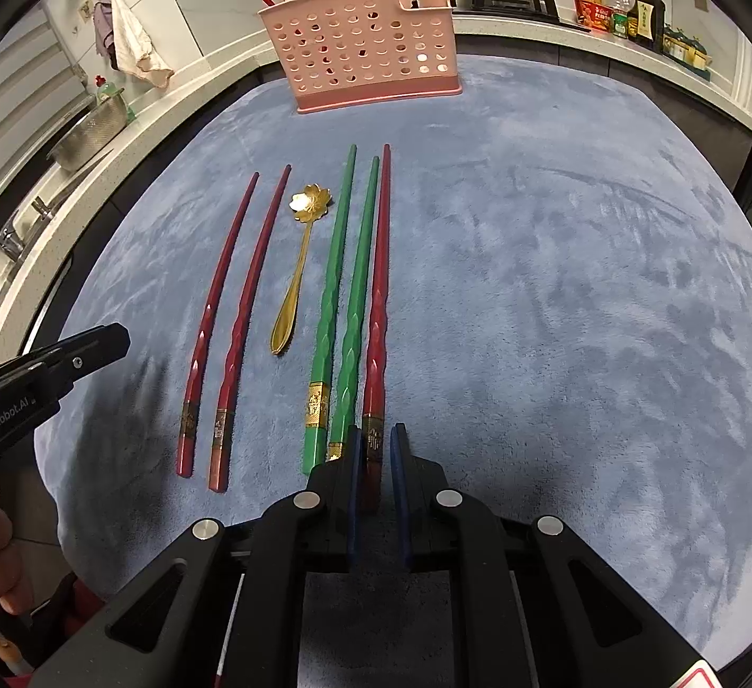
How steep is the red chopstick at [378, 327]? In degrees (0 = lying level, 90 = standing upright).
1 deg.
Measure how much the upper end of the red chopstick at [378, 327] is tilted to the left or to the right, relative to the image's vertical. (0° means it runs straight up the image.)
3 deg right.
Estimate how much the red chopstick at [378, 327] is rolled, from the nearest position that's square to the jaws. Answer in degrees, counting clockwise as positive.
3
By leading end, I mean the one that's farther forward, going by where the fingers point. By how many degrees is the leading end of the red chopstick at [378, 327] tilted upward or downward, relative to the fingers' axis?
50 deg up.
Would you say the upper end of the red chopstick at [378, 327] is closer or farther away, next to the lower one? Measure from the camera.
Farther away.
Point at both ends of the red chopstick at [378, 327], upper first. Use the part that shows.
[386, 145] and [369, 510]
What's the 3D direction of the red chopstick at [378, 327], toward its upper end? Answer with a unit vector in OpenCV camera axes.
[0.04, -0.89, 0.46]
